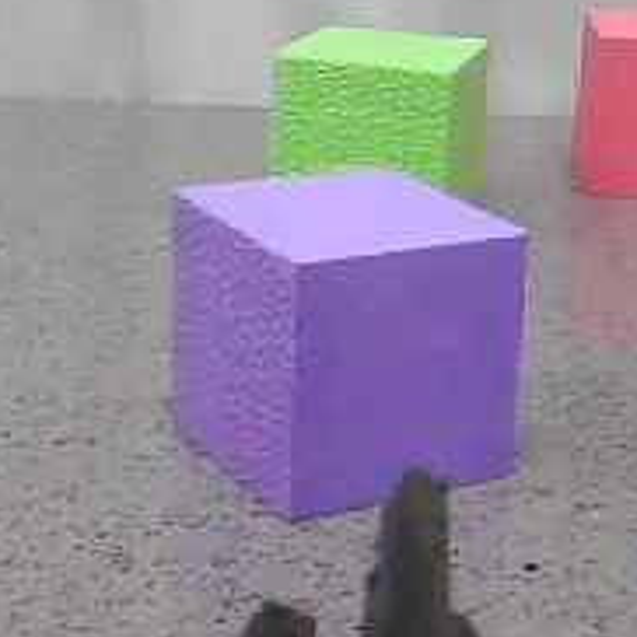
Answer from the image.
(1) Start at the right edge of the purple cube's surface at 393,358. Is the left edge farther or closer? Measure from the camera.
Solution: closer
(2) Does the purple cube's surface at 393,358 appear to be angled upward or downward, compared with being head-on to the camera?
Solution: down
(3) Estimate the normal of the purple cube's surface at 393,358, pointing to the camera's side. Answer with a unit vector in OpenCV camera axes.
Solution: x=0.49, y=0.32, z=-0.81
